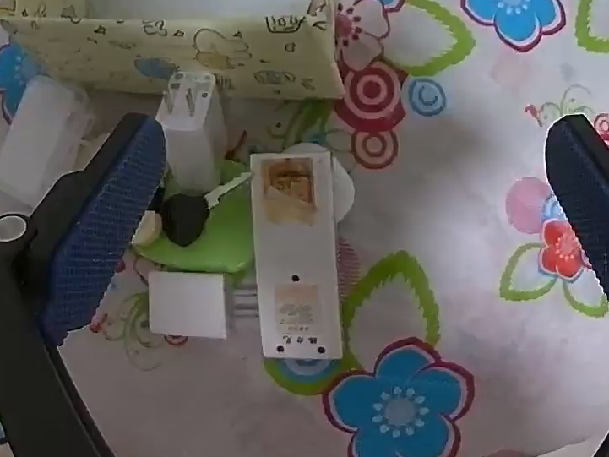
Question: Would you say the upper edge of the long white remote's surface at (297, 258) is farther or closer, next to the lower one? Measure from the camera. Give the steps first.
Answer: Normal (right, down, forward): (-0.18, 0.16, -0.97)
Result: closer

